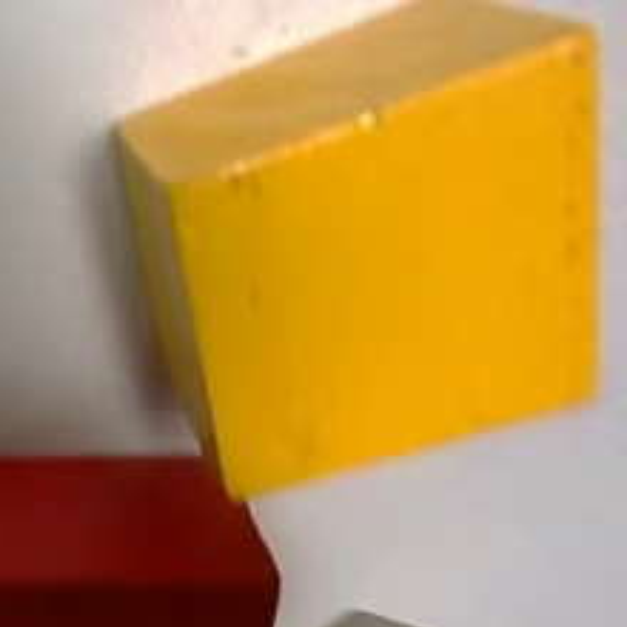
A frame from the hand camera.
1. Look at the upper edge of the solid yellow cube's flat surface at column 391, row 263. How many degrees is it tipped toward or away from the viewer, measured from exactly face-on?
toward by 16°
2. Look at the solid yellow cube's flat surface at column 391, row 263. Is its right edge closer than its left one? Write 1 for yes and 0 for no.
0
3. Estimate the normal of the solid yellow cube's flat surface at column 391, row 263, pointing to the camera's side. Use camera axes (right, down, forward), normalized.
(0.29, 0.28, -0.91)
